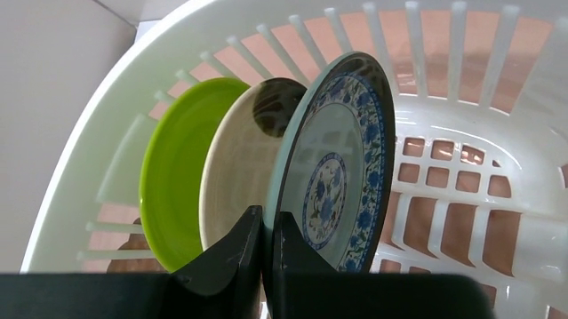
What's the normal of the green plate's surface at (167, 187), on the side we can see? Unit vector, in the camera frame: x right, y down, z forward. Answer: x=0.87, y=0.08, z=-0.48
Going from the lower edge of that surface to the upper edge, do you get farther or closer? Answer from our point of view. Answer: closer
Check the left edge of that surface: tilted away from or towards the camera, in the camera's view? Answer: towards
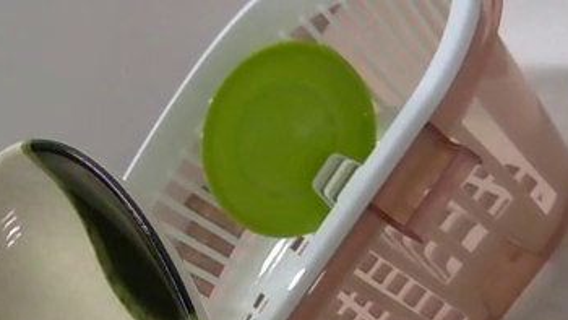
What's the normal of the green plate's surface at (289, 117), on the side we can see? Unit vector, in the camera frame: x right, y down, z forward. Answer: x=0.32, y=0.27, z=-0.91
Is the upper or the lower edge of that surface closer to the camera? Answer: upper
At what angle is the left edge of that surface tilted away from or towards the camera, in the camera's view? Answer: towards by 20°
